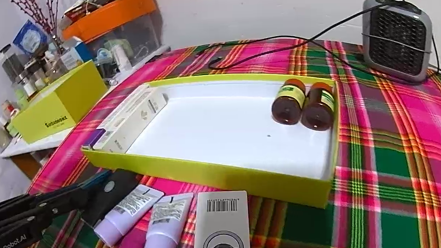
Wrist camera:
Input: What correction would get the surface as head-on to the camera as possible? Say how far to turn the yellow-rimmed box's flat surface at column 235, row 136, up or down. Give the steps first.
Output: Normal (right, down, forward): x=-0.24, y=-0.78, z=-0.58
Result: turn it down by 50°
